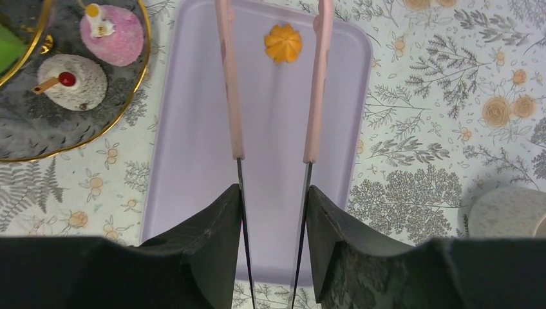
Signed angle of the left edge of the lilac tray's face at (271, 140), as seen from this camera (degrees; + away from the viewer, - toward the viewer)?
-6
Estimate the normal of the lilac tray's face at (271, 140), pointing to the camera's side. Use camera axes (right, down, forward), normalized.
(0.11, 0.03, -0.99)
